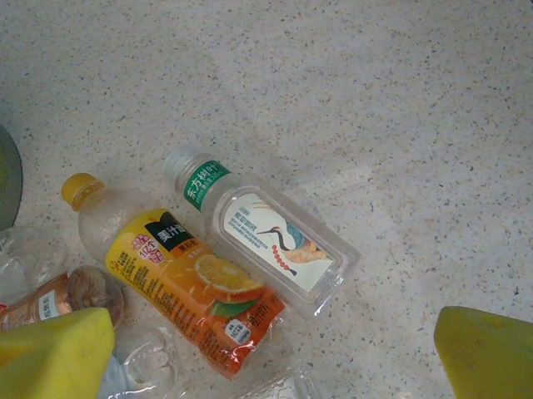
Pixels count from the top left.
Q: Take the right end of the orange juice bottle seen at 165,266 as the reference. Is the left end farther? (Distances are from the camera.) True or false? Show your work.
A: Ends: left 68,179; right 256,346
Axis, right to left (right, down, forward): (-0.78, -0.56, 0.29)
Result: True
